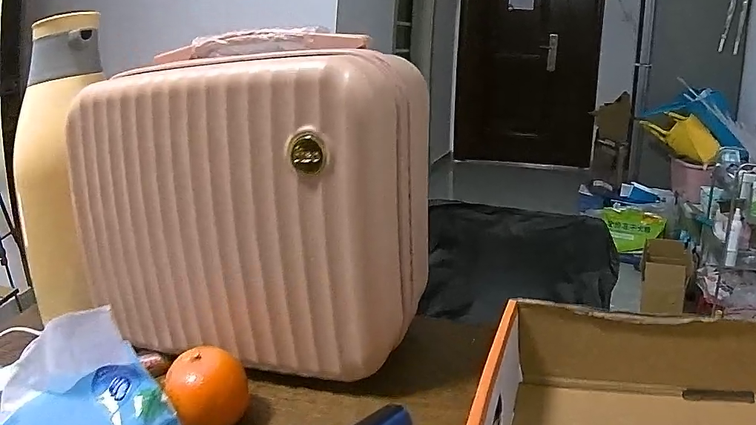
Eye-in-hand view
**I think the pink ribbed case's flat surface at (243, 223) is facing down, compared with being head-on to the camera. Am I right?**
yes

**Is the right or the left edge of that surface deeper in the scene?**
left

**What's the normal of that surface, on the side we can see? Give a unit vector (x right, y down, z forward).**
[-0.32, 0.28, -0.91]

